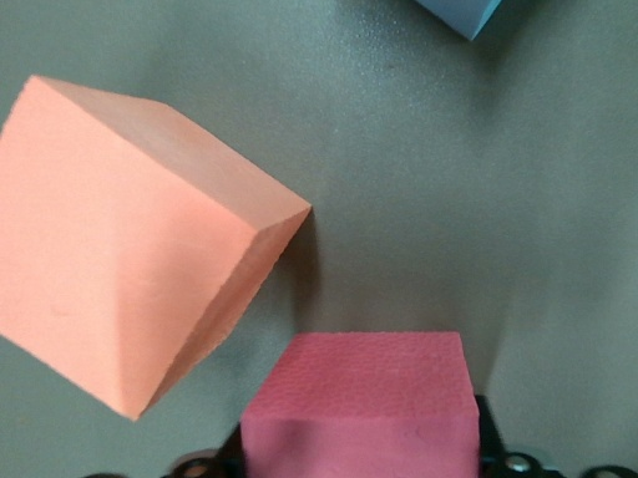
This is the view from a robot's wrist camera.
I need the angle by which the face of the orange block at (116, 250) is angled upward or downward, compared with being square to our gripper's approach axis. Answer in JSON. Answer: {"direction": "down", "degrees": 3}
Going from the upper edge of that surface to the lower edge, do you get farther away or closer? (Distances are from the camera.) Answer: farther away
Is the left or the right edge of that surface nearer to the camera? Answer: the right edge
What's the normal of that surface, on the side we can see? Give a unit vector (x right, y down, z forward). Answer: [-0.18, 0.16, -0.97]
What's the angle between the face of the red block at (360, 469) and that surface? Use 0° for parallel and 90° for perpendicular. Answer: 3°
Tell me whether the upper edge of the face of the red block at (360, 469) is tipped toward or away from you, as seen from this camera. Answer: toward
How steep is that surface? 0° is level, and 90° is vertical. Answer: 4°
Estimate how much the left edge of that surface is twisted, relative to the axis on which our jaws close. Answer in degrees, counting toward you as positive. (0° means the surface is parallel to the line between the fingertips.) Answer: -1
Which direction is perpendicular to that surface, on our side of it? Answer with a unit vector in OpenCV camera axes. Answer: [-0.17, 0.10, -0.98]
